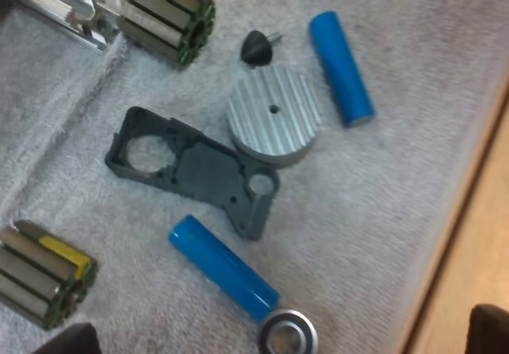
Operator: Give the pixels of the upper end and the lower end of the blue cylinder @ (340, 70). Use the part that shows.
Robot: (317, 15) and (363, 122)
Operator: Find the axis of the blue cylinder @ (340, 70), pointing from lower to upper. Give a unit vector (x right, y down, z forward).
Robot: [-0.34, -0.91, 0.23]
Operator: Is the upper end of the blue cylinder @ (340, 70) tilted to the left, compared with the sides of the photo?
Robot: yes
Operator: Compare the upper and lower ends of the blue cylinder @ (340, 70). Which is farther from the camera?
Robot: upper
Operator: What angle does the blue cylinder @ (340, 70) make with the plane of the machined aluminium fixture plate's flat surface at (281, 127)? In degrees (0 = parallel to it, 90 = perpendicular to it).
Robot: 1 degree
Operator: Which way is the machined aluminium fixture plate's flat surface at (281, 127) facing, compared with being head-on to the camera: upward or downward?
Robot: up
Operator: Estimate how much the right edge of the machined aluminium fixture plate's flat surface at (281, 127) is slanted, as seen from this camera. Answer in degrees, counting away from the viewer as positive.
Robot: -1
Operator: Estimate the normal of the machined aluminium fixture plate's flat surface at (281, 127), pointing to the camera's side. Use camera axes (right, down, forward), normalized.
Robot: [-0.07, -0.25, -0.97]
